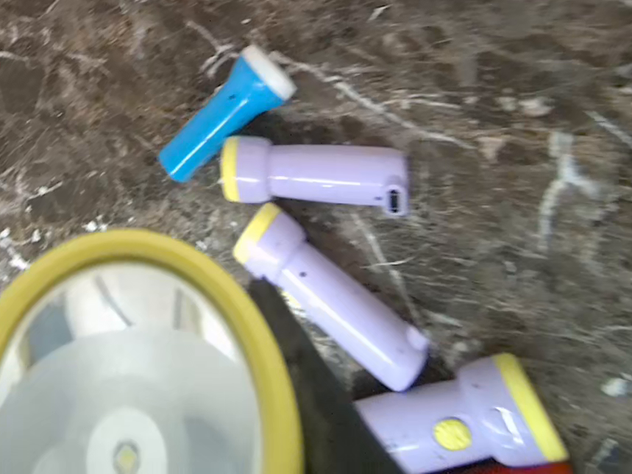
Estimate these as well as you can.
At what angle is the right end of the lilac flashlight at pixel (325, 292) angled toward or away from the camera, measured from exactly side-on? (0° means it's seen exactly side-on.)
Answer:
5 degrees away
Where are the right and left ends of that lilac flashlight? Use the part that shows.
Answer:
(418, 374) and (248, 224)
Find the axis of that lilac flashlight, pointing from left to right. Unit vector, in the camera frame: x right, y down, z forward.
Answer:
[0.80, 0.60, 0.03]
